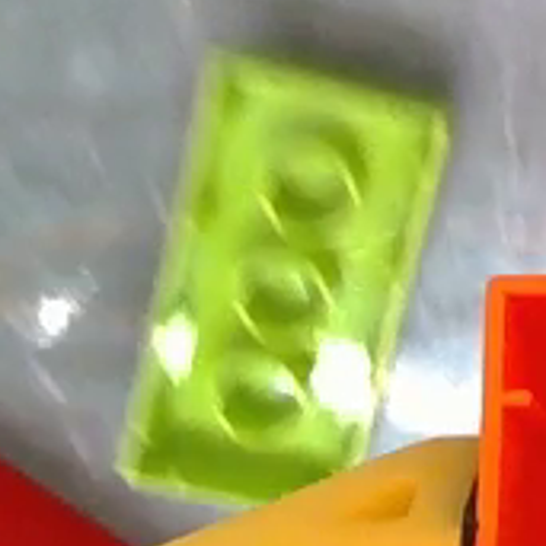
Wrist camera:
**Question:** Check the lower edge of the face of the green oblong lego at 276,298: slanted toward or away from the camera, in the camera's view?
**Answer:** away

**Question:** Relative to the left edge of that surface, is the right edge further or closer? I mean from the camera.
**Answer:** closer

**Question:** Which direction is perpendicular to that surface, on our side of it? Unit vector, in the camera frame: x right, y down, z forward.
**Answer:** (-0.26, 0.39, -0.88)

